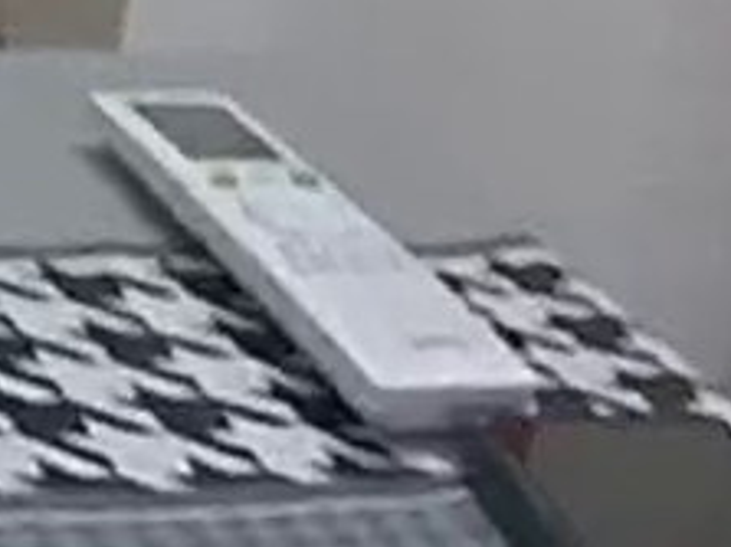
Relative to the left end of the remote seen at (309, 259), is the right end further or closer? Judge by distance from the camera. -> closer
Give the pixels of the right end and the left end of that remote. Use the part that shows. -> (503, 443) and (106, 82)
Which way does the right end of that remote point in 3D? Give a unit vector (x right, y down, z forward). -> [0.51, 0.41, -0.75]
